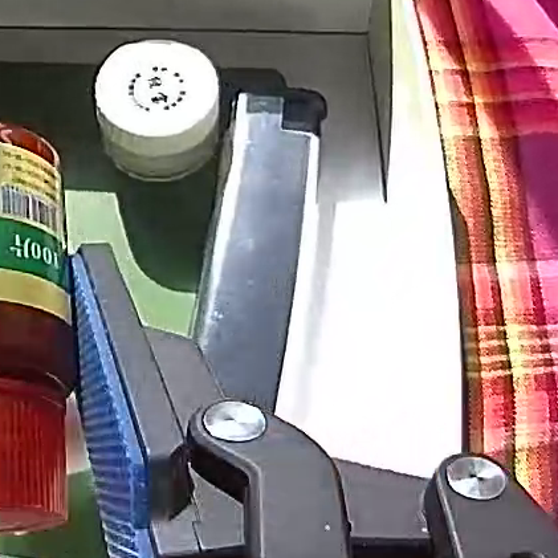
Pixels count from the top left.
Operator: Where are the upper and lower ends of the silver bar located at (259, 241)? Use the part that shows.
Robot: (276, 74) and (233, 406)
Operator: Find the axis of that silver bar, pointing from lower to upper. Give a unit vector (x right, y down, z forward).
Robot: [0.10, -0.91, 0.40]
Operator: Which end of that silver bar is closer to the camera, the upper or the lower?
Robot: The lower end
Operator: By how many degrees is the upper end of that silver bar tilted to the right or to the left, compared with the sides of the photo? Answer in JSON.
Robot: {"direction": "right", "degrees": 7}
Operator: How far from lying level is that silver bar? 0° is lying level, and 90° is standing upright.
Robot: 3 degrees
